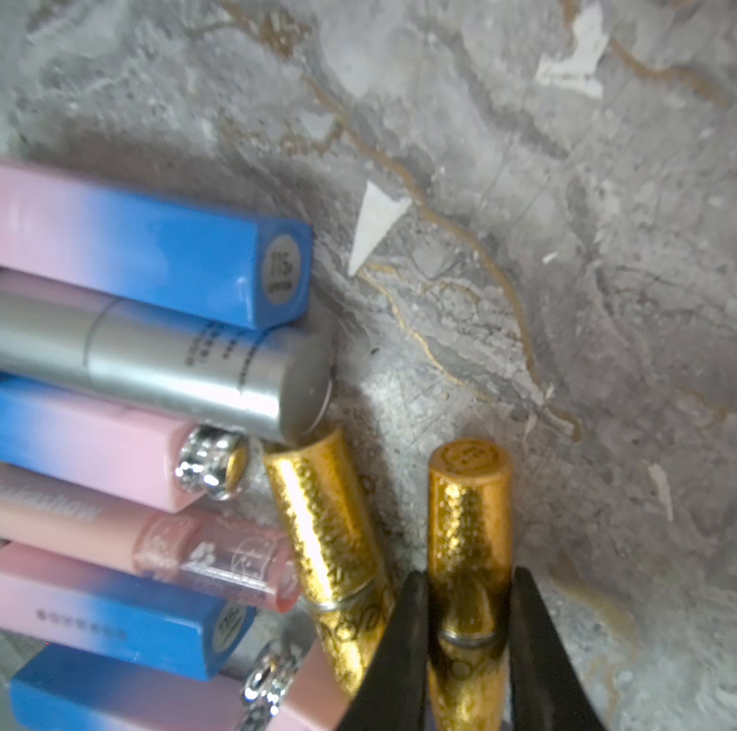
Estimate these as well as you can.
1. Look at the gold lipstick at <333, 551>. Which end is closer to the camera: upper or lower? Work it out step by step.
Ends: upper <301, 435>; lower <371, 685>
Axis, lower to upper (right, down, forward): (-0.24, -0.96, -0.17)
Result: The upper end
